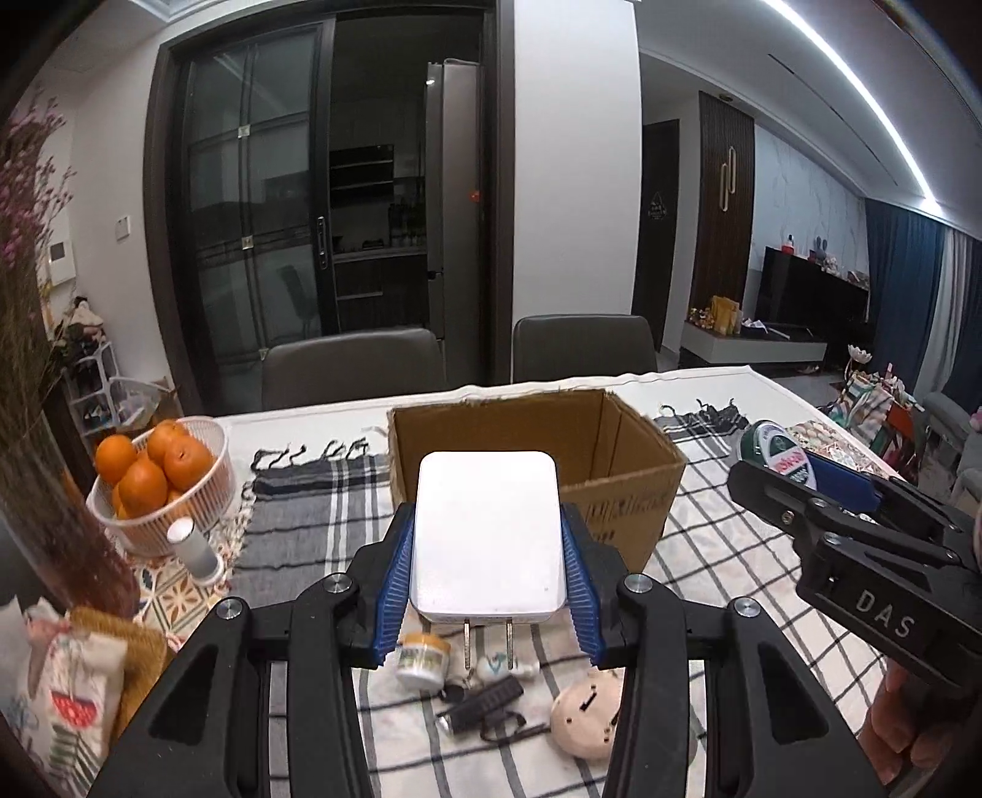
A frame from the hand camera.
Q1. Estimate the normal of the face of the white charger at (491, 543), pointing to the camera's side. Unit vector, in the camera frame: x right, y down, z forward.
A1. x=0.04, y=-0.67, z=-0.74

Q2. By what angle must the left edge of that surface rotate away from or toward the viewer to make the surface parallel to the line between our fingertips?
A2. turn it 1 degree away from the viewer

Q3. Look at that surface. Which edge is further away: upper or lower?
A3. upper

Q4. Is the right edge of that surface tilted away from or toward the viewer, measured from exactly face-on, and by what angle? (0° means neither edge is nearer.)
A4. 2 degrees away

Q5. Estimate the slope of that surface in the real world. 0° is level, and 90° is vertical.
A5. 20 degrees

